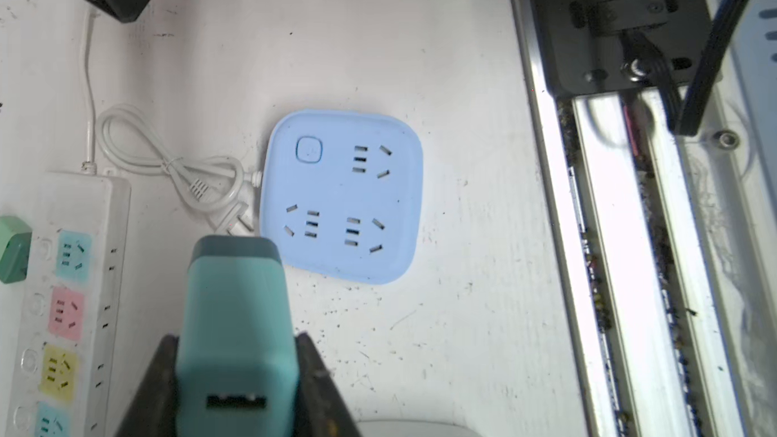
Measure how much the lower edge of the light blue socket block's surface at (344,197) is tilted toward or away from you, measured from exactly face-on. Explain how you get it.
Normal (right, down, forward): [0.01, 0.05, -1.00]
Result: 0°.
